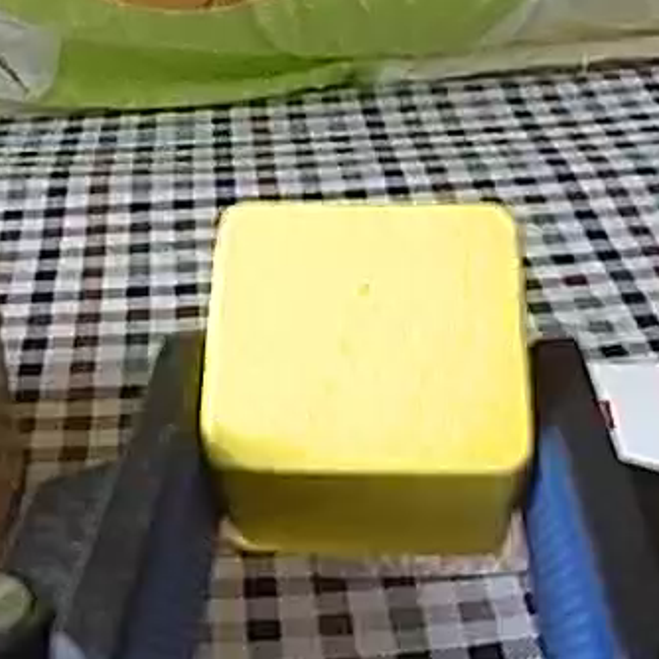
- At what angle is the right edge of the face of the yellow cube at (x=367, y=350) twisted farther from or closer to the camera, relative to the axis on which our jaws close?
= 2° closer
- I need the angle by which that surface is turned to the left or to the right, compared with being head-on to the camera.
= 1° left
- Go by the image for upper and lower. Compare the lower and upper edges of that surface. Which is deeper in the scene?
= Upper
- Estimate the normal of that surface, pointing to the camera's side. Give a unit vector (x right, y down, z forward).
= (-0.05, -0.42, -0.91)
